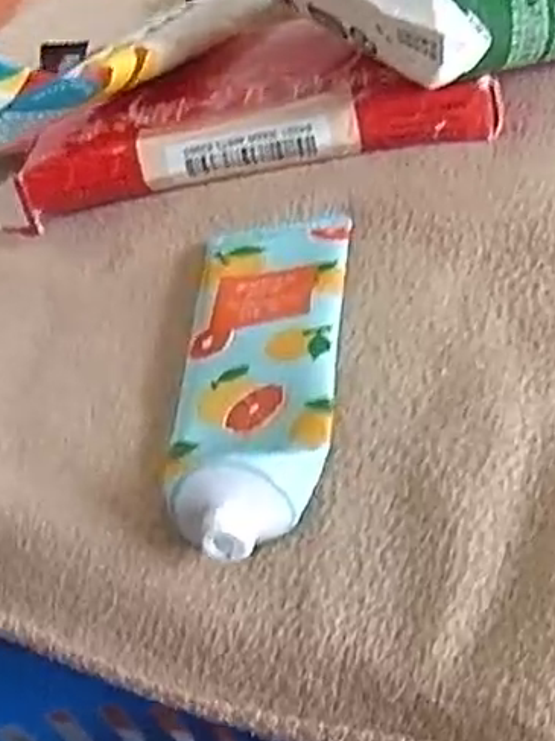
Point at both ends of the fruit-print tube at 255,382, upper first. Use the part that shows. 293,204 and 220,561
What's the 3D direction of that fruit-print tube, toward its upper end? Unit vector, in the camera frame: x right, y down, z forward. [0.11, -0.63, 0.77]
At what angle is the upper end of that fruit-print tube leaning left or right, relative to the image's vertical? Right by 12°
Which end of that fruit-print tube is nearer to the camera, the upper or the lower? Lower
